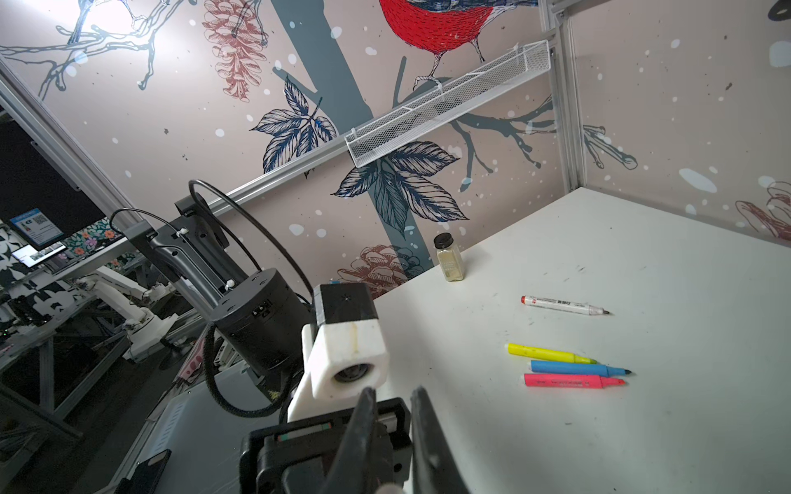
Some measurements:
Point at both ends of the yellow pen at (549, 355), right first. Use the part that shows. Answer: (597, 361) and (506, 349)
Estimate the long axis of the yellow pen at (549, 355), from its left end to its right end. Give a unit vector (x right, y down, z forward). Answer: (0.80, -0.06, -0.59)
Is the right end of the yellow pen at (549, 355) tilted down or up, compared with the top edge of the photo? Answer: Down.
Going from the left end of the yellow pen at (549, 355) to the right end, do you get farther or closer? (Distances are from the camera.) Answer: Closer.
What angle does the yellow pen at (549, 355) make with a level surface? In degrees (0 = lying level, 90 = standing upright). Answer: 1 degree.
